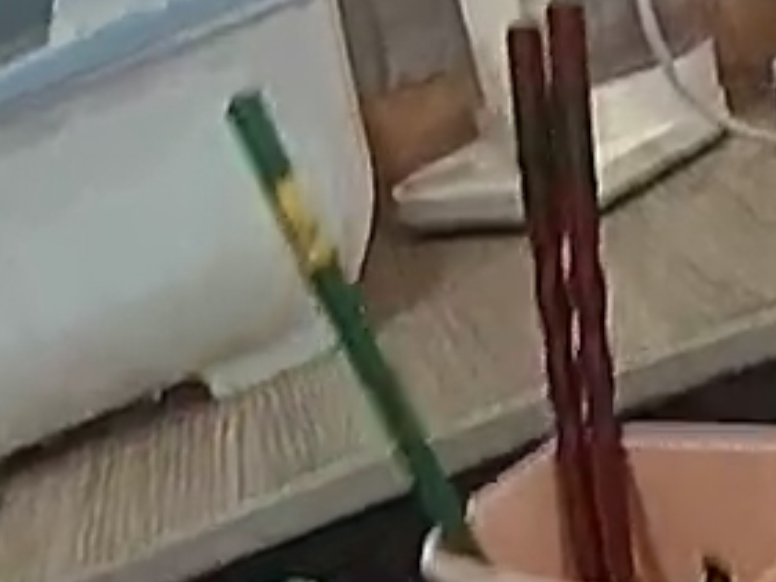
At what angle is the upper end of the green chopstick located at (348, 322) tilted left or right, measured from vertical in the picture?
27° left.
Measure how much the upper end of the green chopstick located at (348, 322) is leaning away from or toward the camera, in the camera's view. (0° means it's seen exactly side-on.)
12° toward the camera.
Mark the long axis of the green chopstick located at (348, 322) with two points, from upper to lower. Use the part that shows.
(237, 94) and (466, 548)
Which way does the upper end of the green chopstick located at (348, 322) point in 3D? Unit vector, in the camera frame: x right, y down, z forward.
[-0.45, -0.87, -0.21]
